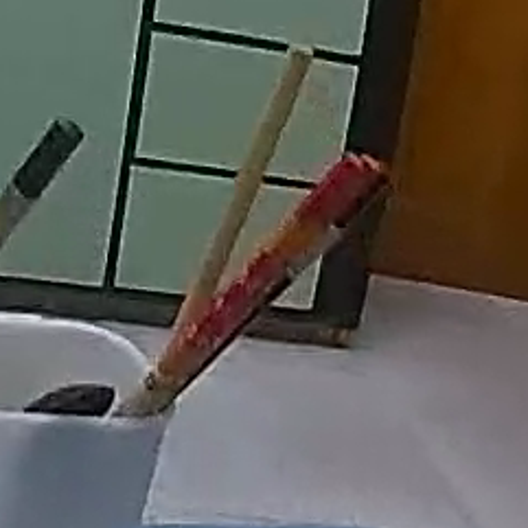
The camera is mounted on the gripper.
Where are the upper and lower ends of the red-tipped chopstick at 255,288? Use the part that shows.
377,158 and 130,417

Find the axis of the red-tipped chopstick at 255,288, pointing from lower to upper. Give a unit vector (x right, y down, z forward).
(0.63, -0.66, -0.40)

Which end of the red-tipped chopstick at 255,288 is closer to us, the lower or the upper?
the upper end

